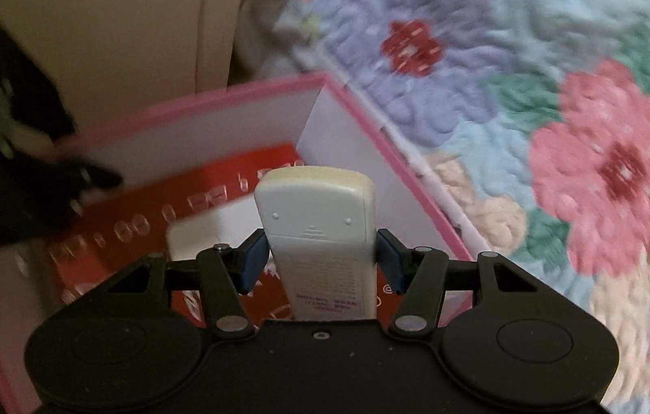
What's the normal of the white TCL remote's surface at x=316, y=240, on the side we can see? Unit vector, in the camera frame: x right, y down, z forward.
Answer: x=-0.16, y=0.42, z=-0.89
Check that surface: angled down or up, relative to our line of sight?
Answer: down
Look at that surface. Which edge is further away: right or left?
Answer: left
